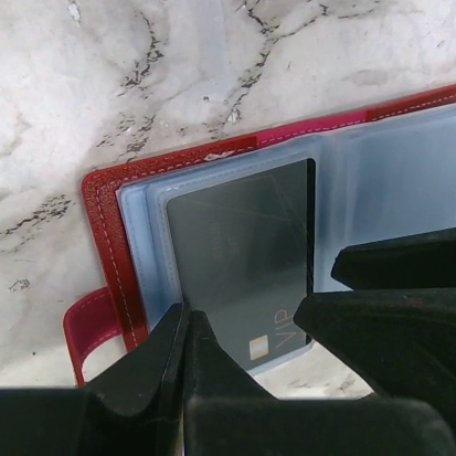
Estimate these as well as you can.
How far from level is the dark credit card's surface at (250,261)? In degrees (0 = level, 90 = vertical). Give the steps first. Normal (right, down, forward): (0.43, 0.37, -0.82)
Up: (0.43, 0.41, -0.80)
Result: 2 degrees.
